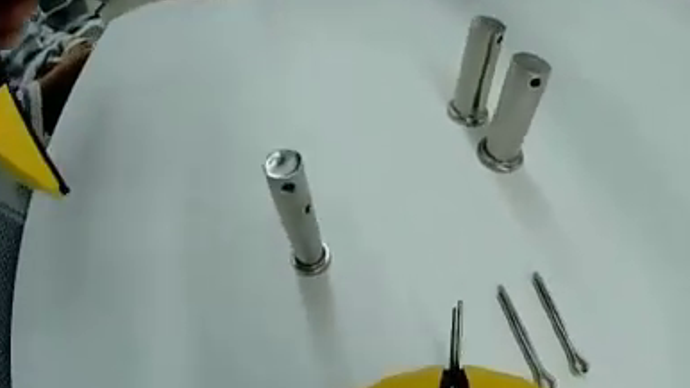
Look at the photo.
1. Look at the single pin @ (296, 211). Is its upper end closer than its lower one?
yep
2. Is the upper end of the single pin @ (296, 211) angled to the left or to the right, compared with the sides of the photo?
to the left
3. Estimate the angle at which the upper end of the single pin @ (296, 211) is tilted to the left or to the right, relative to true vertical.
1° to the left
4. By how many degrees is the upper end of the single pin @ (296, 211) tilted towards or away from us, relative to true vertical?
2° away from us
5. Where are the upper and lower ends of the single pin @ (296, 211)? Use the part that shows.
(278, 149) and (317, 273)
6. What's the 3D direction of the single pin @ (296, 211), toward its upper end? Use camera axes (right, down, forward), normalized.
x=-0.09, y=-0.63, z=-0.77
